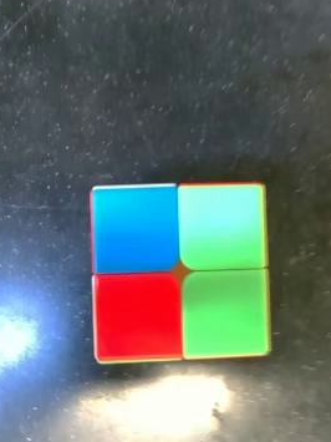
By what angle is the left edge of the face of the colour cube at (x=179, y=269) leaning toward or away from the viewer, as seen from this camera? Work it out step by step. Normal (right, down, forward): (0.00, 0.01, -1.00)
Result: 2 deg toward
